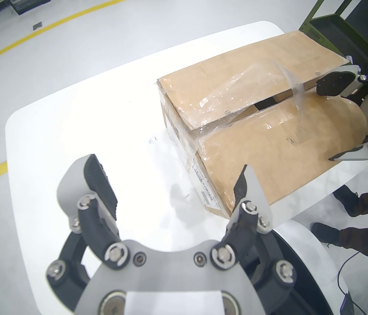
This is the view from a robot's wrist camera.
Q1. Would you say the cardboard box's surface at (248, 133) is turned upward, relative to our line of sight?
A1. yep

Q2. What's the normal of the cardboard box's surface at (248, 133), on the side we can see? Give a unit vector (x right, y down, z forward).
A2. (0.06, -0.26, -0.96)

